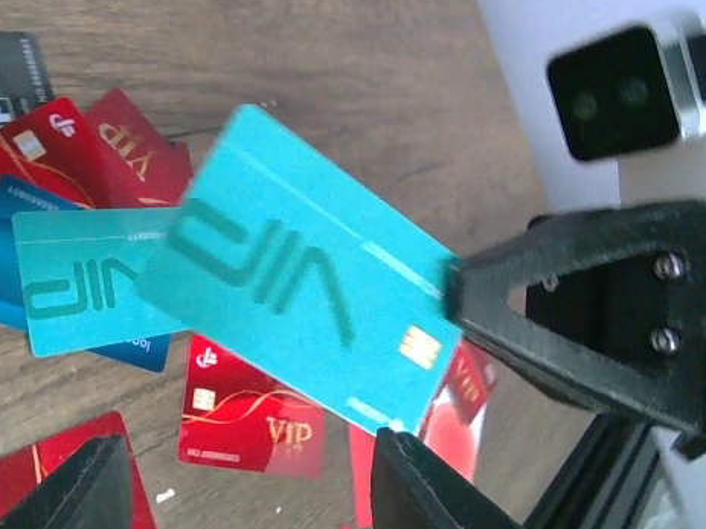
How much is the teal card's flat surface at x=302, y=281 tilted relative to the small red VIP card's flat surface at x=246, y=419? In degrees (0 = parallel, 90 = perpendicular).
23°

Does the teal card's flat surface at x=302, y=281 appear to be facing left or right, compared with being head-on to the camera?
right

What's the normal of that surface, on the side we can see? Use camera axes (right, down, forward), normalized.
[0.50, -0.05, -0.86]

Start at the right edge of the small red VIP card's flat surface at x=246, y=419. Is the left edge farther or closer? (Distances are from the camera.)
closer

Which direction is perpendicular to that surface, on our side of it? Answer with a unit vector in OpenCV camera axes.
[0.76, -0.22, -0.61]

